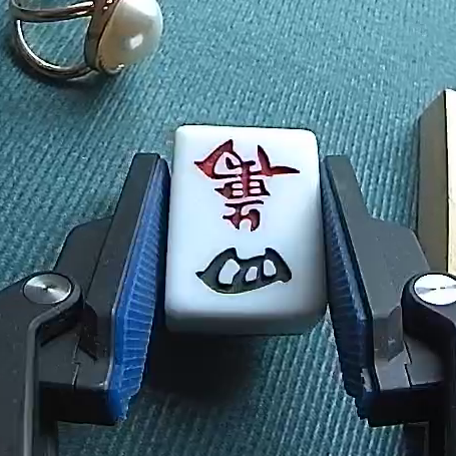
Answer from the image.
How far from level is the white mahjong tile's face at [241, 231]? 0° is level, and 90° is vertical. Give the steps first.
Normal (right, down, forward): [0.06, -0.34, -0.94]
Up: [0.33, -0.36, -0.87]
Result: 16°

